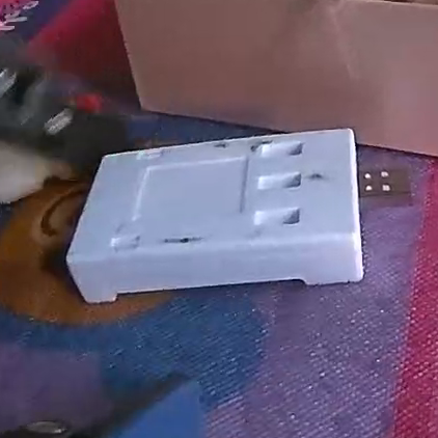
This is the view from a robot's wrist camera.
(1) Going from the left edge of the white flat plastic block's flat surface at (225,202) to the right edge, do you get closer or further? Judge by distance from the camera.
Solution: Closer
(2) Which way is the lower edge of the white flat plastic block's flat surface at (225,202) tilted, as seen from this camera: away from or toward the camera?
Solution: Toward
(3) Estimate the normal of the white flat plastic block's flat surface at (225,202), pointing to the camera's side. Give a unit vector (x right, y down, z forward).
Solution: [-0.20, -0.69, -0.70]
